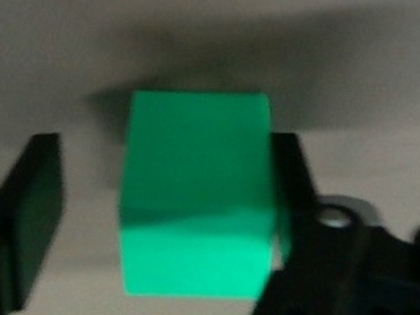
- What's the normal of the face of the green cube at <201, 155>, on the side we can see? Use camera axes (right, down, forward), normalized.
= x=0.04, y=-0.62, z=-0.79
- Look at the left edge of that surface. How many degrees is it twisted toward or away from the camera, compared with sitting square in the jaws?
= 2° toward the camera.
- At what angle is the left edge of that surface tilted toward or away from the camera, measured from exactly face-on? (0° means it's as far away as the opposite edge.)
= 2° toward the camera.
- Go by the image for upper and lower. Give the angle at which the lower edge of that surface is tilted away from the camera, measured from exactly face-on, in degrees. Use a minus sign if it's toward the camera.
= -38
